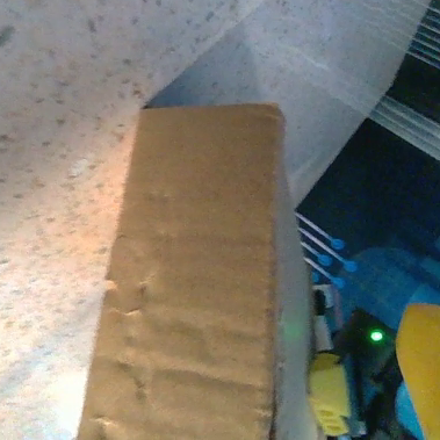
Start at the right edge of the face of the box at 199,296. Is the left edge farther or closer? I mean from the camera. farther
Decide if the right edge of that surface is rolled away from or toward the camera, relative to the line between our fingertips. toward
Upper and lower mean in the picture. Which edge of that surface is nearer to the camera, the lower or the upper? lower
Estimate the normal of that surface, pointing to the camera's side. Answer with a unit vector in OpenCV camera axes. (-0.23, -0.30, -0.93)
